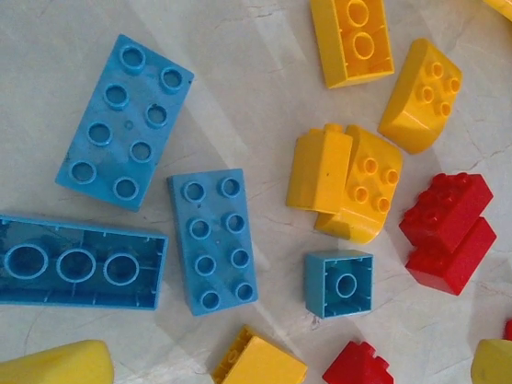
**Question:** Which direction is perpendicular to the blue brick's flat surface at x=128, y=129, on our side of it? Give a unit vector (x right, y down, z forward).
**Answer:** x=0.32, y=0.01, z=-0.95

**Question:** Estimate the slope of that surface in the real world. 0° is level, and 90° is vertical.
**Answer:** 1 deg

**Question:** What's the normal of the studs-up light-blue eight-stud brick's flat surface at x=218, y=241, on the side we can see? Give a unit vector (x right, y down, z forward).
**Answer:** x=0.31, y=0.03, z=-0.95

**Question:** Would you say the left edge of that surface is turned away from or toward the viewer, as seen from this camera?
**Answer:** toward the viewer

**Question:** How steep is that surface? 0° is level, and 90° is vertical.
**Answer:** 2 deg

